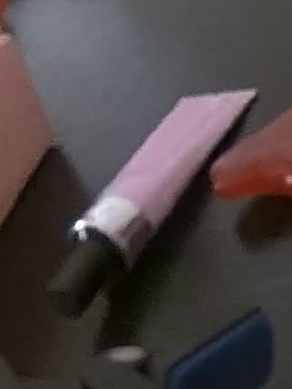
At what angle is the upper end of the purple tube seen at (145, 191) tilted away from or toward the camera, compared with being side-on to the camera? 45° away.
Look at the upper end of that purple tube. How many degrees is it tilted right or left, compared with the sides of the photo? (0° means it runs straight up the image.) 38° right.
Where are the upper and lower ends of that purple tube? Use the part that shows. (238, 77) and (60, 309)
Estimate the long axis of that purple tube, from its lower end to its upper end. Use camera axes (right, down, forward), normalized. [0.46, -0.57, 0.68]
